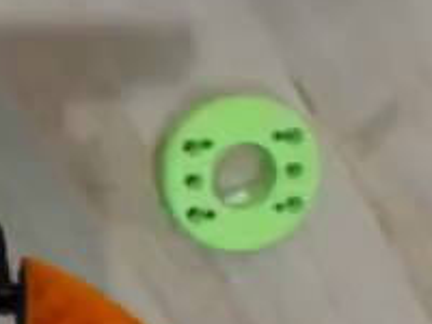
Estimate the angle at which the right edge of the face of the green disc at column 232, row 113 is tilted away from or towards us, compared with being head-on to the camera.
20° away.
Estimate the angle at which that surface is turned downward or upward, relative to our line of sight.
4° down.
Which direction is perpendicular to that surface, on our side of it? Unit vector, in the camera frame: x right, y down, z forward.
(0.32, 0.13, -0.94)
